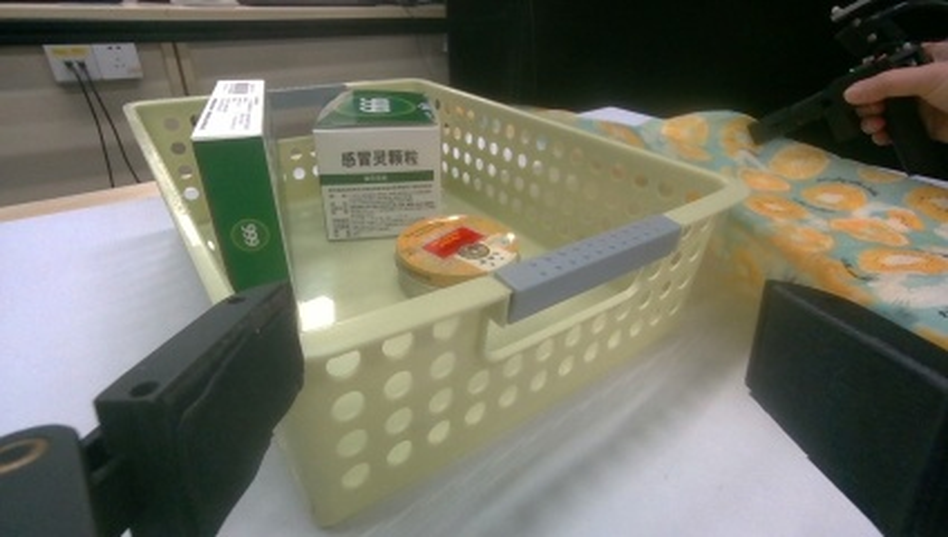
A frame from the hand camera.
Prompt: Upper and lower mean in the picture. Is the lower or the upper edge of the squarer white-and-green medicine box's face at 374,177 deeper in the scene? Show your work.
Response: Normal (right, down, forward): [0.20, 0.50, -0.84]
Result: The lower edge

